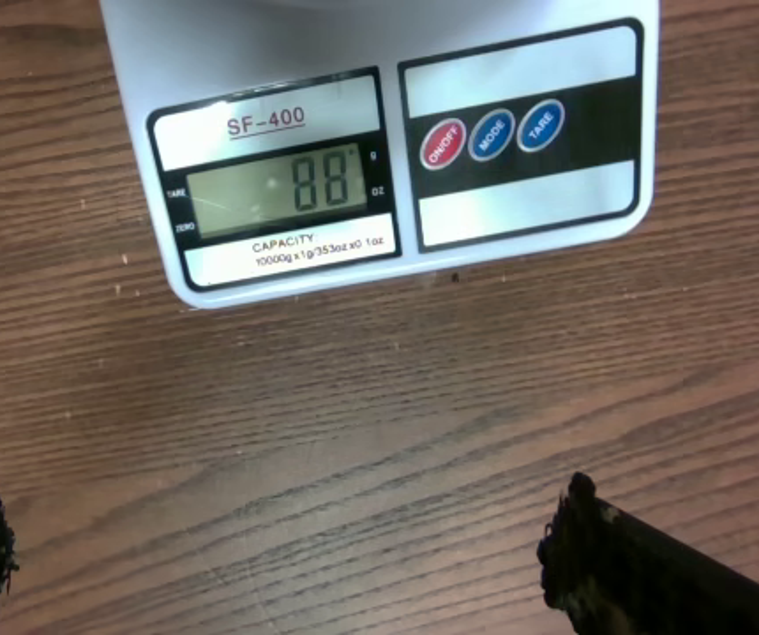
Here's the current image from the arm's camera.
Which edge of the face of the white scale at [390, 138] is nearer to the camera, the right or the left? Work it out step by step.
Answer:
Normal (right, down, forward): [0.15, 0.33, -0.93]
Result: The left edge
